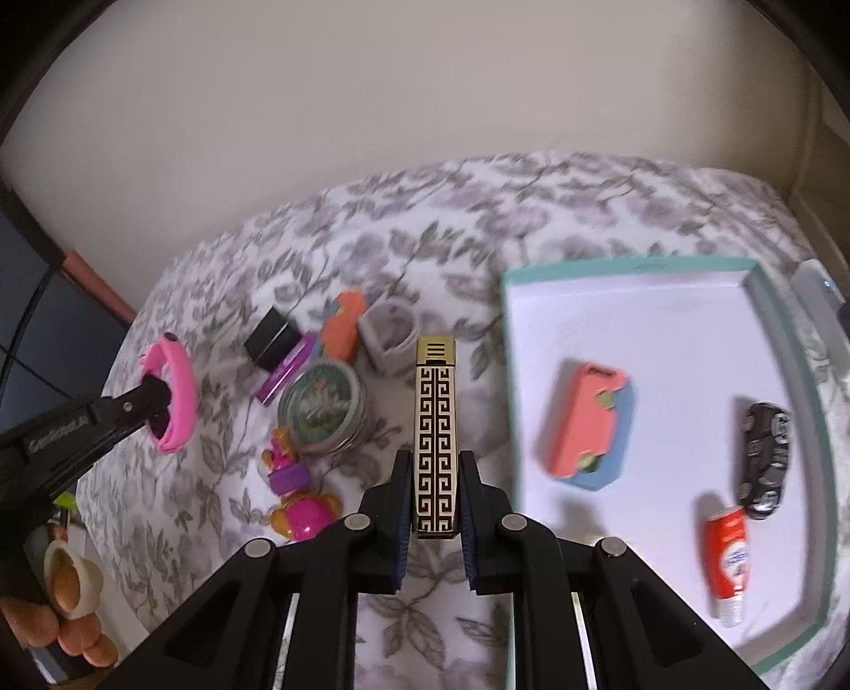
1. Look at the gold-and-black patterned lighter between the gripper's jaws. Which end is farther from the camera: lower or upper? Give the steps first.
Ends: lower (435, 538); upper (435, 336)
Axis, upper to lower (right, down, forward): [-0.01, 0.82, -0.57]
Result: The upper end
